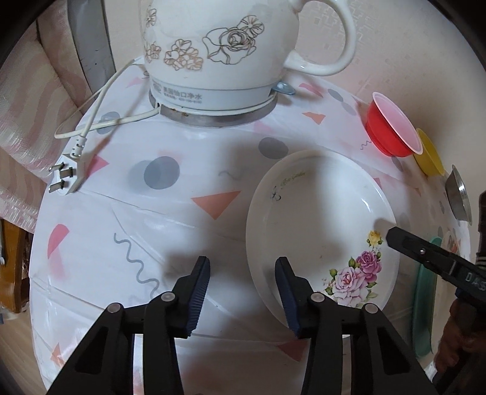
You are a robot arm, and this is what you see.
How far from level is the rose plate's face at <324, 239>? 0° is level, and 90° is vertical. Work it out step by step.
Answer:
Normal (right, down, forward): [0.17, -0.39, -0.90]
Up: [0.18, -0.38, -0.91]
Result: 1 degree
